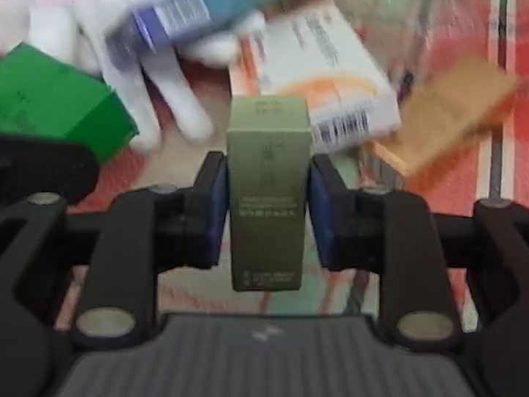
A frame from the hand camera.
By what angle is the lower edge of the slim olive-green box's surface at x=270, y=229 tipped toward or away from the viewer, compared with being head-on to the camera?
29 degrees away
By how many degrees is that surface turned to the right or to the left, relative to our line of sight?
1 degree left
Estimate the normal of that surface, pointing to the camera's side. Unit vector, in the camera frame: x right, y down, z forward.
(-0.03, 0.44, -0.90)
